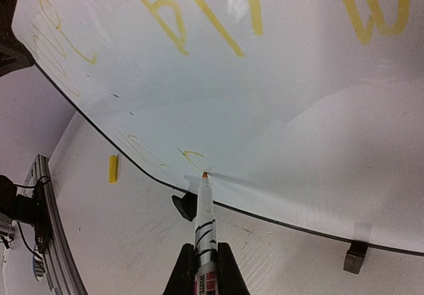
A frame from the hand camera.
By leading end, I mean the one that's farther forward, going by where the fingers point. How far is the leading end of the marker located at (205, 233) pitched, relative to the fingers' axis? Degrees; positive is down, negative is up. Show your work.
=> Ends: upper (205, 172); lower (205, 294)
Axis, lower to upper (right, down, forward): [-0.03, -0.46, 0.89]
Fingers: [-0.02, -0.49, 0.87]
Result: 2
